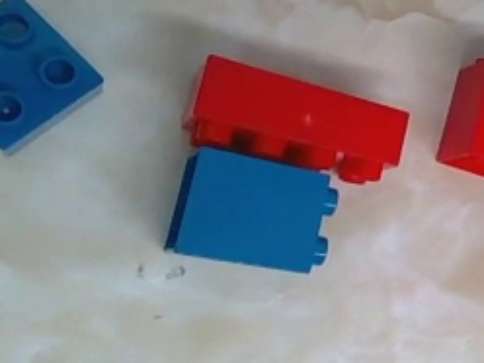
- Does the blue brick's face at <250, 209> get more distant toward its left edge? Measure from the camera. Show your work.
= Normal (right, down, forward): [0.16, -0.07, -0.98]
Result: No
